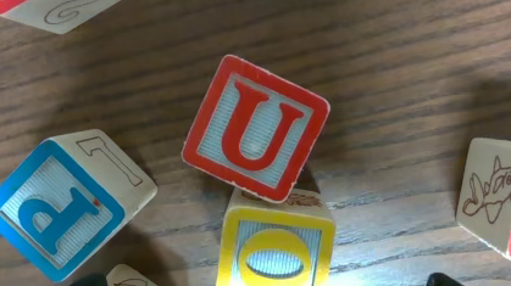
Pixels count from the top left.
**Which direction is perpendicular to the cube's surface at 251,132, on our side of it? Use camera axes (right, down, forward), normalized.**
(-0.03, 0.12, -0.99)

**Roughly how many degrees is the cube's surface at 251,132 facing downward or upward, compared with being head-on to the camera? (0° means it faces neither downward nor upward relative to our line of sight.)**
6° down.

